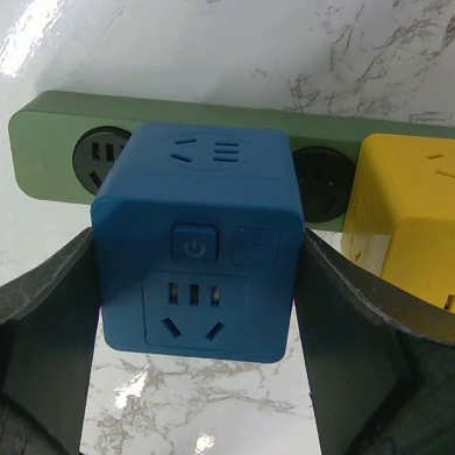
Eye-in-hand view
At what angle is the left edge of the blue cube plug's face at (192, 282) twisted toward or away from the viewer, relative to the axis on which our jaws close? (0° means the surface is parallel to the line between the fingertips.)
away from the viewer by 5°
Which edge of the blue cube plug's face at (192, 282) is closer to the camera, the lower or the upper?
the upper edge
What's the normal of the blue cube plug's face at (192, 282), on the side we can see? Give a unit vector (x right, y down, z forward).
x=-0.04, y=0.51, z=-0.86
